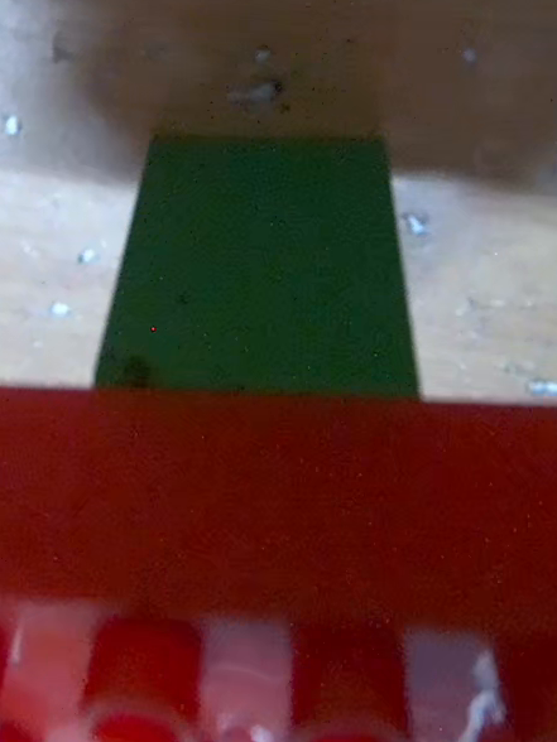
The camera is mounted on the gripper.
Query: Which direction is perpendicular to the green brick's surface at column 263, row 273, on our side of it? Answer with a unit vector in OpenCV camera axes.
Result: [0.03, -0.60, -0.80]
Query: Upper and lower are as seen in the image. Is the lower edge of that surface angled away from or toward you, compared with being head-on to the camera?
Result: Toward.
